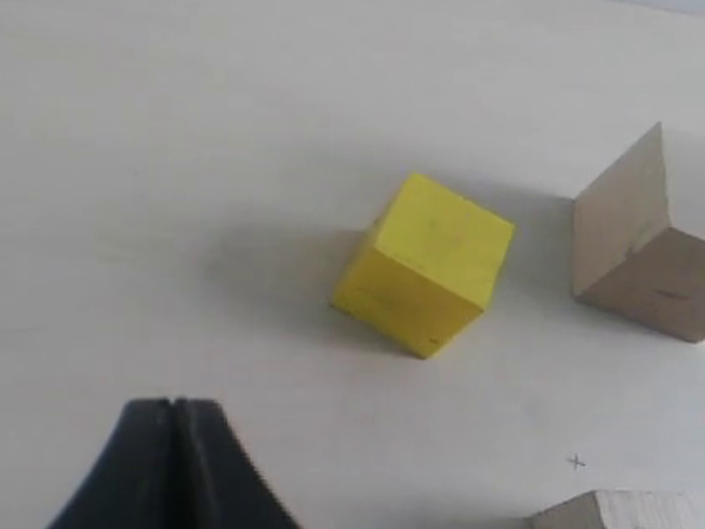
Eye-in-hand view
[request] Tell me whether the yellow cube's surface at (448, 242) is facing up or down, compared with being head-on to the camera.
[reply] Up
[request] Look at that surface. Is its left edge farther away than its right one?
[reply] Nope
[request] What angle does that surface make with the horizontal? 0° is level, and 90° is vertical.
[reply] 1 degree
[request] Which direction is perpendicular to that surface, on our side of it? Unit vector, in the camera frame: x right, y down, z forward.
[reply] [0.38, -0.50, -0.78]
